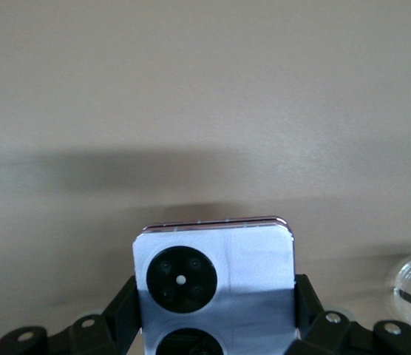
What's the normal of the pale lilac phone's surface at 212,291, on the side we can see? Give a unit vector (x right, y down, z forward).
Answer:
[-0.08, 0.10, -0.99]
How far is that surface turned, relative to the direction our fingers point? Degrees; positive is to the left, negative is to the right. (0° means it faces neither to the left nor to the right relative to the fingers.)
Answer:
-1
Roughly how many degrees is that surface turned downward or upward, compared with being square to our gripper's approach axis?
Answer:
1 deg upward
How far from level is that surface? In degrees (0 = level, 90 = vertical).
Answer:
5 deg
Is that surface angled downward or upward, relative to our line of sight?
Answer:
downward
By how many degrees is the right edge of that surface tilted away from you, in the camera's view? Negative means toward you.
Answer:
-3
